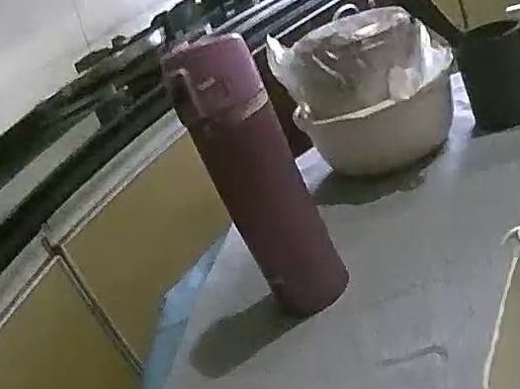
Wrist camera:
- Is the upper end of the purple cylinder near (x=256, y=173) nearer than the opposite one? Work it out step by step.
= Ends: upper (x=198, y=36); lower (x=324, y=307)
Axis, lower to upper (right, down, forward): (-0.44, -0.83, -0.36)
Result: Yes.
